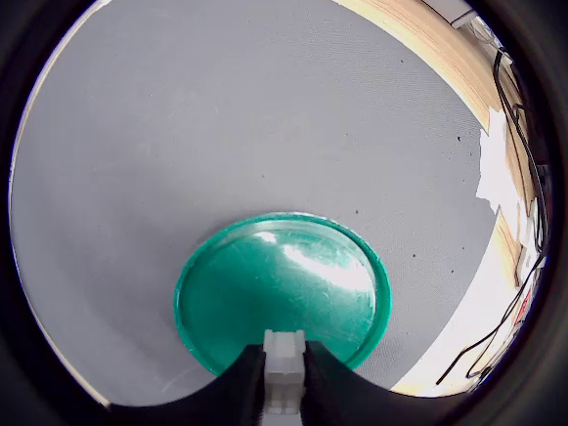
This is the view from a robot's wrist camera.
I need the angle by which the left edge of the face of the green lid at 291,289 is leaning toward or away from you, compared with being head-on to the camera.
Toward by 6°.
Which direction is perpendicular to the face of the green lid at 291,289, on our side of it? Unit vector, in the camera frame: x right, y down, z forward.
x=0.07, y=0.05, z=-1.00
